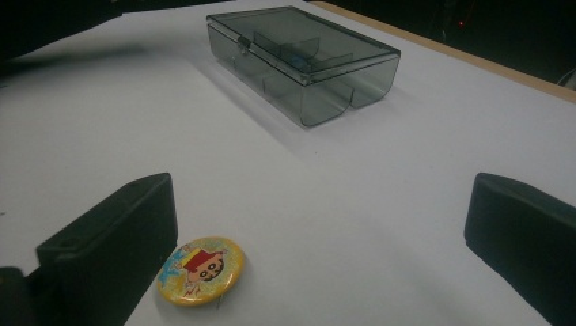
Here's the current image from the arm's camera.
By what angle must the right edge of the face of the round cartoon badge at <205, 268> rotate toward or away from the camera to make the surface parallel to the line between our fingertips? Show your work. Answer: Normal (right, down, forward): x=-0.04, y=-0.85, z=-0.52
Line between the fingertips: x=1.00, y=0.01, z=0.01
Result: turn it 3° away from the camera
